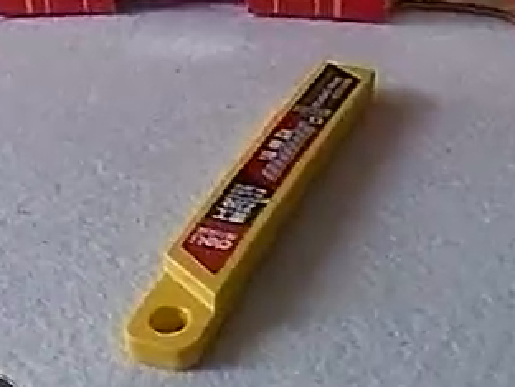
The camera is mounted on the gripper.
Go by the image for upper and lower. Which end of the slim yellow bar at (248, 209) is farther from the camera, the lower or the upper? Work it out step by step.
Ends: upper (358, 60); lower (142, 363)
Axis, lower to upper (right, down, forward): [0.40, -0.57, 0.72]
Result: The upper end
